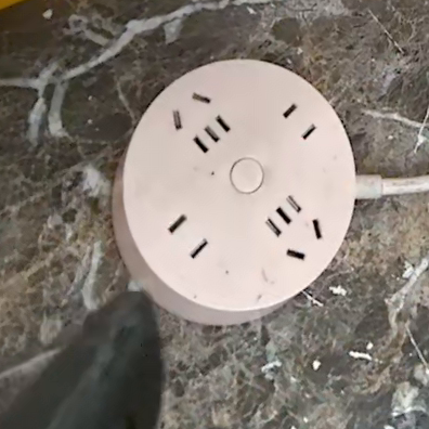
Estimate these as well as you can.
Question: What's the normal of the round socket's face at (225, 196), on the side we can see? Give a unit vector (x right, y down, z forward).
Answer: (0.21, -0.24, -0.95)

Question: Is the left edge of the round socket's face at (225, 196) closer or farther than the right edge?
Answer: closer

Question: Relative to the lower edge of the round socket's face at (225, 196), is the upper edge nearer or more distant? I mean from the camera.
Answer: more distant

